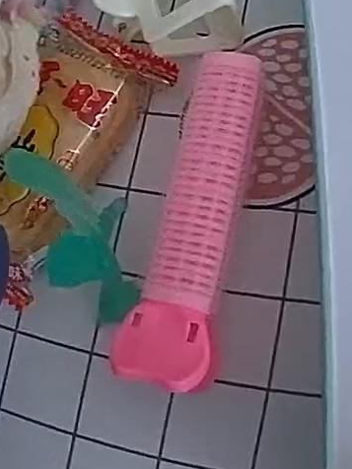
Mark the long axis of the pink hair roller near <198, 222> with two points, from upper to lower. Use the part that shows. <234, 51> and <161, 390>
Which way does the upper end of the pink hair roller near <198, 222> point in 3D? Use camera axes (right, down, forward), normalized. x=0.21, y=-0.96, z=0.20
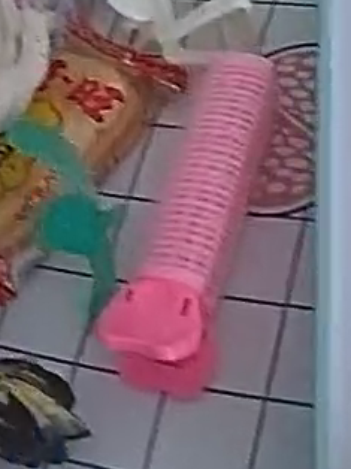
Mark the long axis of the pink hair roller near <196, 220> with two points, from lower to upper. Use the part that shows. <143, 388> and <251, 52>
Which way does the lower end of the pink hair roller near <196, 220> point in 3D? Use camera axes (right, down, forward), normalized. x=-0.28, y=0.85, z=-0.45
